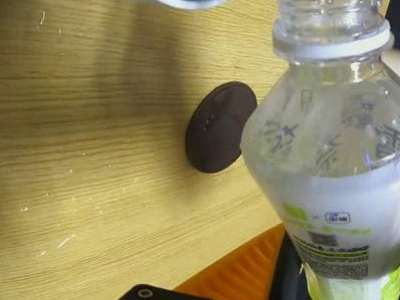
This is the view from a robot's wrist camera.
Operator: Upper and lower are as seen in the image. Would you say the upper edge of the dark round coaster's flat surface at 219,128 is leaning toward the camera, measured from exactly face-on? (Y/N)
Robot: Y
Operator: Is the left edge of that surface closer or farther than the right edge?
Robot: closer
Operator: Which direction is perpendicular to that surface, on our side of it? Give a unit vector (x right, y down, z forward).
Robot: [0.74, 0.36, -0.57]
